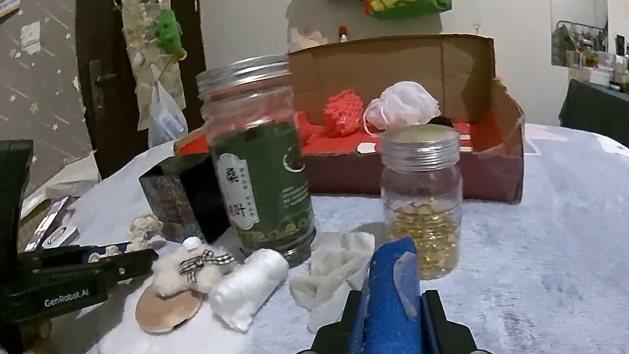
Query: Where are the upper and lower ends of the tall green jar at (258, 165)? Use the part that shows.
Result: (240, 60) and (286, 269)
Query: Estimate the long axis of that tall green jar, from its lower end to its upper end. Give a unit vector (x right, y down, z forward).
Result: [-0.18, -0.94, -0.28]
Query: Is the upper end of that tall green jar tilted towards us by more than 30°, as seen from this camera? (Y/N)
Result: N
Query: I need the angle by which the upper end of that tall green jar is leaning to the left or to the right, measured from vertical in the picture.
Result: 13° to the left
